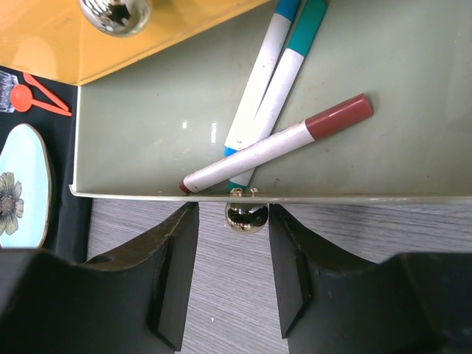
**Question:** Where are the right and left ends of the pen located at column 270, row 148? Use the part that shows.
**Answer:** column 369, row 104 and column 180, row 189

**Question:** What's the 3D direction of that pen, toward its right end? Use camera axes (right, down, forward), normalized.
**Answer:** (0.82, -0.35, -0.45)

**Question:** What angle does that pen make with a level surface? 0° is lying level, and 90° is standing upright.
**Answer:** 4 degrees.

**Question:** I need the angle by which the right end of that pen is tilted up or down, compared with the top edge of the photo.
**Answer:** Up by 24 degrees.

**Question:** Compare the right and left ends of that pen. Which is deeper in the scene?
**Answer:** Left.

